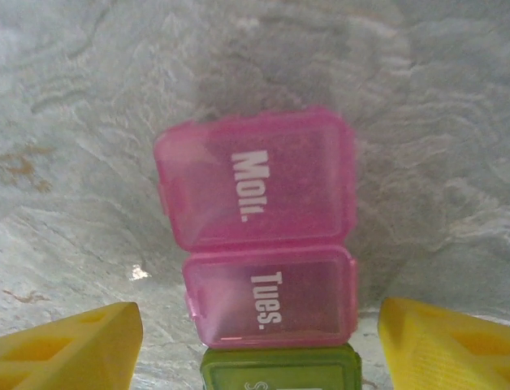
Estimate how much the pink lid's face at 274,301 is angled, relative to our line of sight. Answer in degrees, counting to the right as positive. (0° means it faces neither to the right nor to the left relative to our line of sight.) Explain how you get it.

Normal (right, down, forward): x=-0.08, y=0.34, z=-0.94
Result: -2

